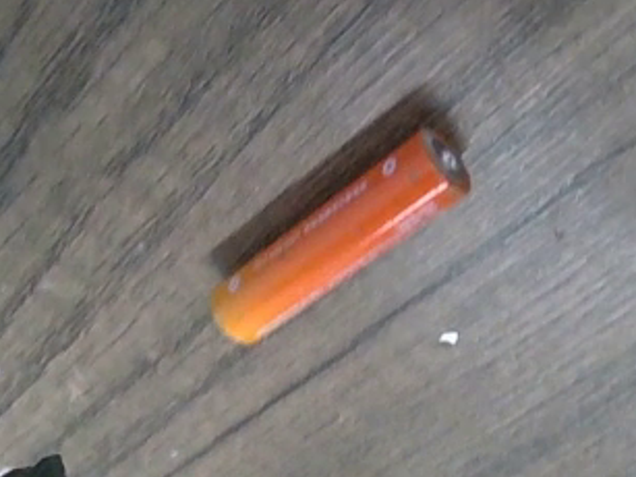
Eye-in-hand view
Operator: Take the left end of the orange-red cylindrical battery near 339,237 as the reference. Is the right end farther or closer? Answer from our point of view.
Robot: Closer
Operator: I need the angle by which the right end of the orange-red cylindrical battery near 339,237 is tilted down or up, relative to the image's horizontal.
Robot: 37 degrees up
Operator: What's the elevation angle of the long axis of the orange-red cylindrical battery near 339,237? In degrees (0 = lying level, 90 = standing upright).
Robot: 1 degree
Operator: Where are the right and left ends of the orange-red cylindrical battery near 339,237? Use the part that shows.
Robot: 455,151 and 219,326
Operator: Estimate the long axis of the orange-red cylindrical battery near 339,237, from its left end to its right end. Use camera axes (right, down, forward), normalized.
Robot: x=0.69, y=-0.52, z=-0.50
